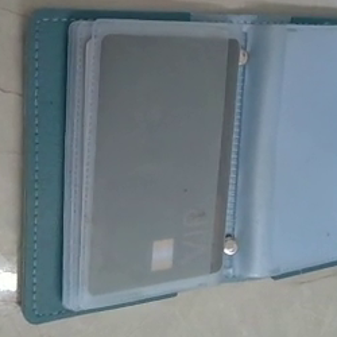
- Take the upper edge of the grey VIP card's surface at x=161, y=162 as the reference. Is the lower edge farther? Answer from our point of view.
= yes
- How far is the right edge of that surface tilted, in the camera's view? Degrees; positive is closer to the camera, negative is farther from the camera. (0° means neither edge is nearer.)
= -31
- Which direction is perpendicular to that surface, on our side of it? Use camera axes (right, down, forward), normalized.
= x=0.51, y=0.28, z=-0.81
